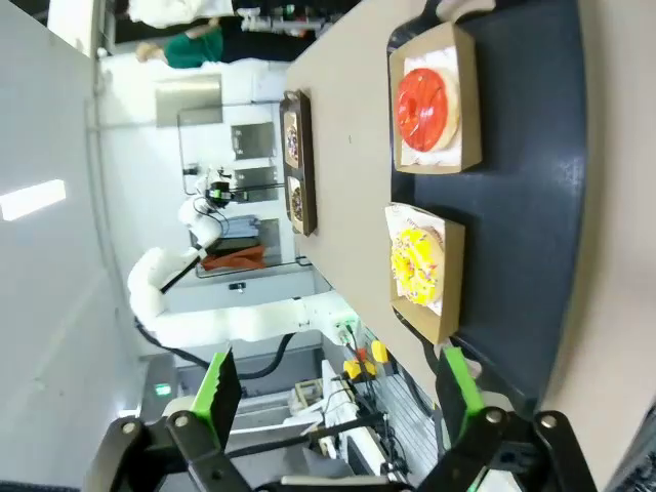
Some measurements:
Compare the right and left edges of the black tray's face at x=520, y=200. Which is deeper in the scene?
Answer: Left.
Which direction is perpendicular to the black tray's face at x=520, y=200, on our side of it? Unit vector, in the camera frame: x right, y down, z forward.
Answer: x=-0.95, y=0.12, z=-0.29
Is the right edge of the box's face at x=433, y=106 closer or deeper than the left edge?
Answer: Closer.
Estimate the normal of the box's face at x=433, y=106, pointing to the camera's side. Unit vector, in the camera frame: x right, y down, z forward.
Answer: x=-0.93, y=0.14, z=-0.34
